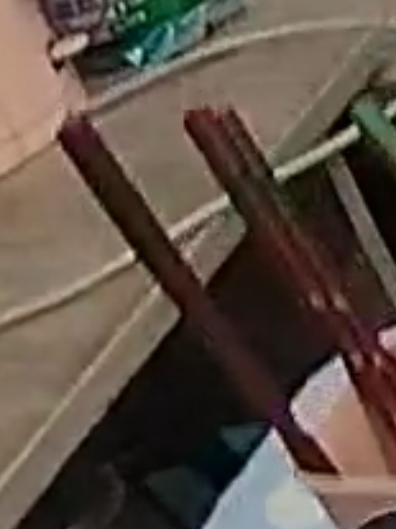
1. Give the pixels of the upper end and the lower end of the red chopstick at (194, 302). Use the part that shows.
(66, 121) and (327, 478)
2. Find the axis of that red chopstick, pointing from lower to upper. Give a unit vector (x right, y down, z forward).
(-0.52, -0.73, -0.44)
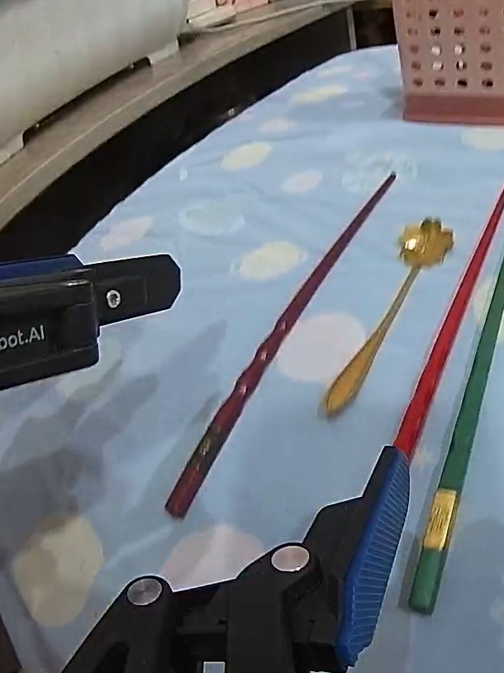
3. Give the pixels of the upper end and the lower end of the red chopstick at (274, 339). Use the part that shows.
(395, 173) and (172, 515)
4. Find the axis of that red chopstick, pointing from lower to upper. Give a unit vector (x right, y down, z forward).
(0.50, -0.70, 0.51)
